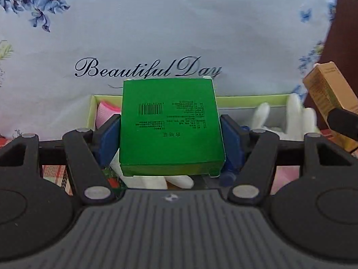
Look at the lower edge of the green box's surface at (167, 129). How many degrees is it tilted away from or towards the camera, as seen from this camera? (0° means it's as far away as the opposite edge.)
25° towards.

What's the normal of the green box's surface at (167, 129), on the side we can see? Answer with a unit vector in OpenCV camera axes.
[0.03, -0.40, -0.92]

